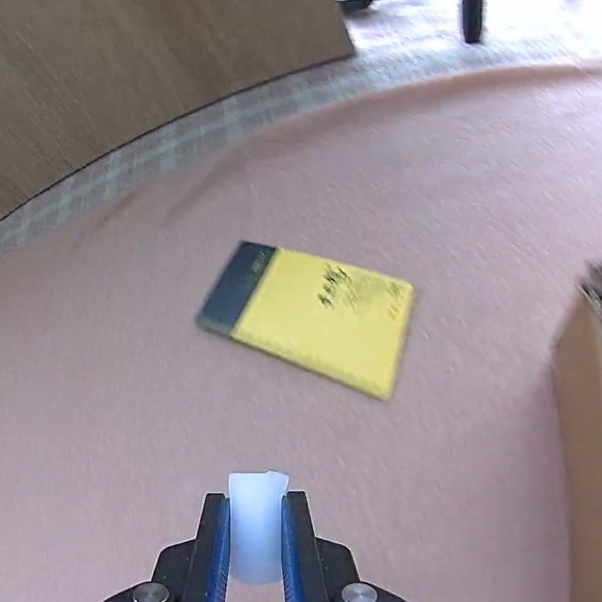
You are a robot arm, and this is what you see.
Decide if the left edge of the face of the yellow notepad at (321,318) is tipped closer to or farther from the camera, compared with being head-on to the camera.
farther

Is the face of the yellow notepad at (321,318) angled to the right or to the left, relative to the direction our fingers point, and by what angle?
29° left

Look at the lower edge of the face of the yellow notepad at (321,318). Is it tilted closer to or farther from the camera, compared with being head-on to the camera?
closer

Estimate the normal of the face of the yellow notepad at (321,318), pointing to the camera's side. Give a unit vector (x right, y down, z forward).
x=-0.33, y=-0.43, z=-0.84

